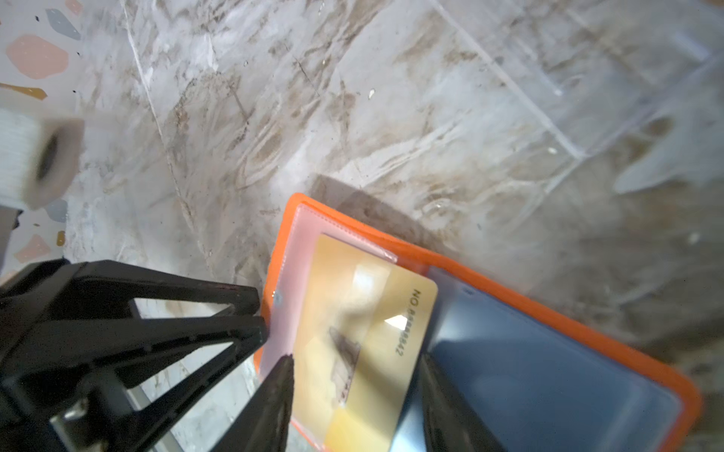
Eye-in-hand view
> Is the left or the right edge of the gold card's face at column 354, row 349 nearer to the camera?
Right.
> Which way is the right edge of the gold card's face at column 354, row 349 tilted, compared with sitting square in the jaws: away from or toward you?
Toward.
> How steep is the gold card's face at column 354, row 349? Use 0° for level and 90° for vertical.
1 degree.
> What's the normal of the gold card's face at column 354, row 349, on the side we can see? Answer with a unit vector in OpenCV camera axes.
(-0.50, 0.01, -0.87)
